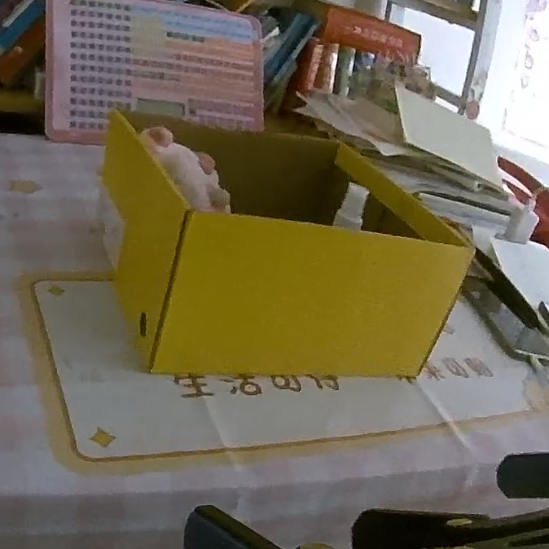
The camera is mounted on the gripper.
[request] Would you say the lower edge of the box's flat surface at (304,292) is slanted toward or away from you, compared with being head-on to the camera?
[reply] away
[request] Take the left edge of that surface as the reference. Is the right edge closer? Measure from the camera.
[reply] nope
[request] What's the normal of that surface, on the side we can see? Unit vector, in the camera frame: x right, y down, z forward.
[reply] [0.38, 0.53, -0.76]
